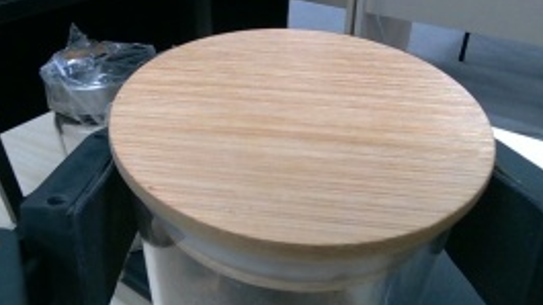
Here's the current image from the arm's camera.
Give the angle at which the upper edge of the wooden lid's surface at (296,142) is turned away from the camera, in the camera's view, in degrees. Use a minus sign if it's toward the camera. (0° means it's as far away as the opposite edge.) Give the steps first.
Normal (right, down, forward): [0.04, -0.79, -0.62]
Result: 53
